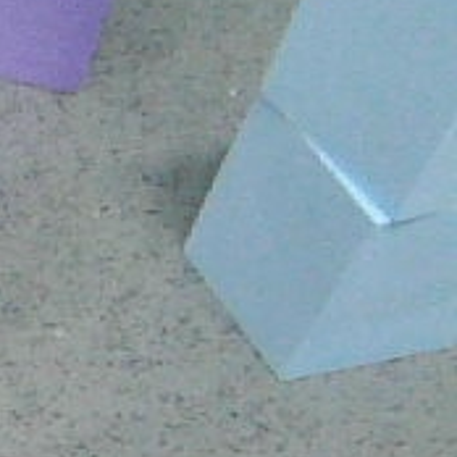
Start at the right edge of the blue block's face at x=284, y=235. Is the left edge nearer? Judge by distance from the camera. no
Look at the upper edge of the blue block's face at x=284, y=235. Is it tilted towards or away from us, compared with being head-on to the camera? towards
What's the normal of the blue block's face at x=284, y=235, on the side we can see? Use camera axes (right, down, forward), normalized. [-0.80, 0.13, -0.59]
